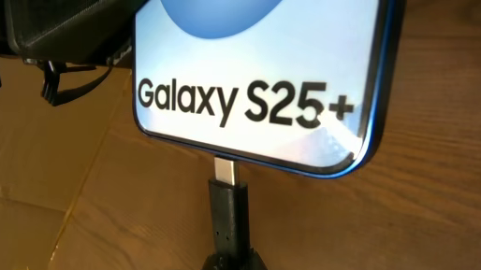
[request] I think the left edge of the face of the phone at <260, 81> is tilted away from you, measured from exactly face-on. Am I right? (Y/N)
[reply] Y
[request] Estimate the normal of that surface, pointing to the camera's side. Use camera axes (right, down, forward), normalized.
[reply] [-0.56, 0.04, -0.83]
